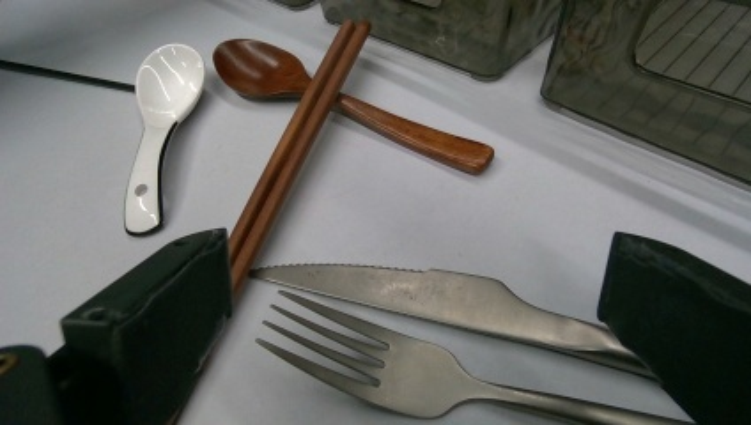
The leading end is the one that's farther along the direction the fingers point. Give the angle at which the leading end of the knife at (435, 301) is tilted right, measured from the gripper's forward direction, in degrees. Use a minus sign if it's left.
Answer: -70
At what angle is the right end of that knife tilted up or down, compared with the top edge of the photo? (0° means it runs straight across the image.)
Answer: down by 13°
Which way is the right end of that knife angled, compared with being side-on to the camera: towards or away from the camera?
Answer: towards the camera
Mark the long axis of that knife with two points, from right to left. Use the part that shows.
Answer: (655, 350) and (254, 259)
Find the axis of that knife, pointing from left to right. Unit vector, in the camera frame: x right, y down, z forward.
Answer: x=0.94, y=0.16, z=-0.30
